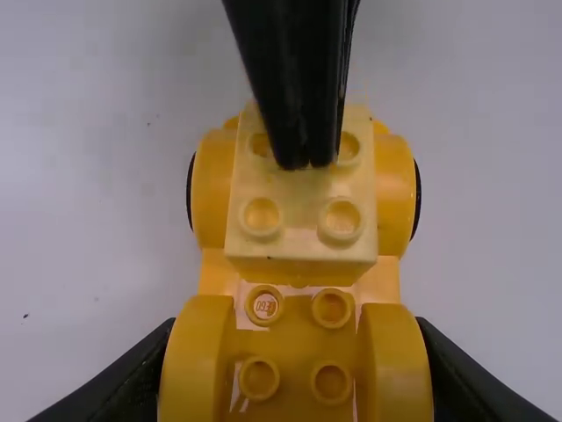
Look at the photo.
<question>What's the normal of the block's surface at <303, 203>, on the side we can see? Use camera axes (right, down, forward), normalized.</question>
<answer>(-0.03, -0.24, -0.97)</answer>
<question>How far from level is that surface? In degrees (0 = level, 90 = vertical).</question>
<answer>5 deg.</answer>
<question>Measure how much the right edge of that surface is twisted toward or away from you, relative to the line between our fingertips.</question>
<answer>0 deg.</answer>
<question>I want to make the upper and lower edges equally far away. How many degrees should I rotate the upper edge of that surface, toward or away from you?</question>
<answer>Turn it 15 deg toward me.</answer>
